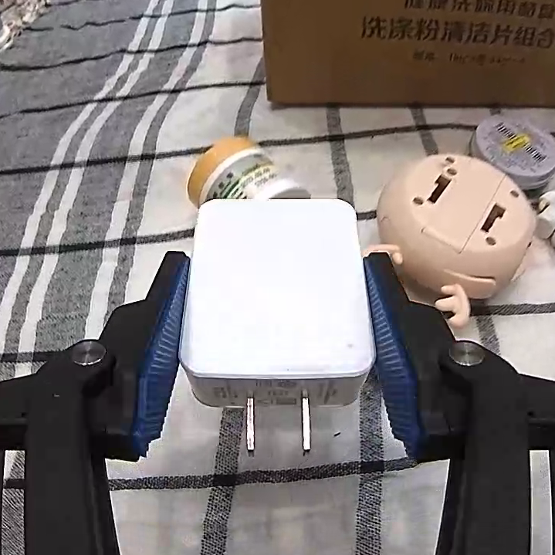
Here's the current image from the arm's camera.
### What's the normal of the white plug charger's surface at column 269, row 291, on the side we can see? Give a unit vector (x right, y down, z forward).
(0.01, -0.55, -0.83)

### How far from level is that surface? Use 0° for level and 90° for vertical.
4 degrees

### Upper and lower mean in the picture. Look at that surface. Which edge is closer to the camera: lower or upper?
Lower

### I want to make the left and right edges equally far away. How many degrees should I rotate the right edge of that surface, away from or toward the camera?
0 degrees

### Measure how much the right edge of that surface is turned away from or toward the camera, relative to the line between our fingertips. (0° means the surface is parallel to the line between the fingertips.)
0 degrees

